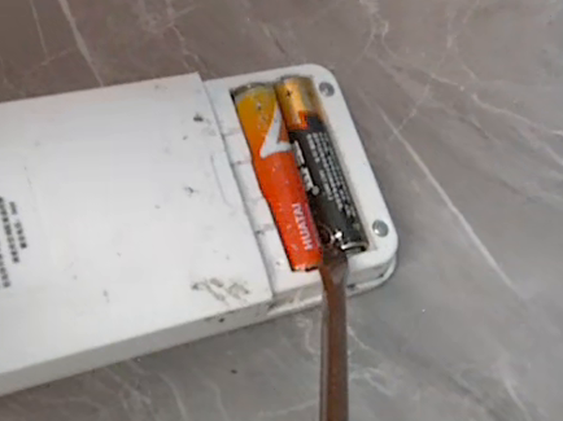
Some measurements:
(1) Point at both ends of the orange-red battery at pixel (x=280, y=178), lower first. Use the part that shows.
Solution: (x=312, y=269) and (x=248, y=84)
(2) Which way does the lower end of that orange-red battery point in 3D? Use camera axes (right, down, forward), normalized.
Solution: x=0.30, y=0.82, z=-0.49
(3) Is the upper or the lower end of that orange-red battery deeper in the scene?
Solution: upper
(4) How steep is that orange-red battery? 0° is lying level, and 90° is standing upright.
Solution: 10°
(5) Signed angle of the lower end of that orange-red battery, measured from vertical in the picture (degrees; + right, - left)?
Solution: 19
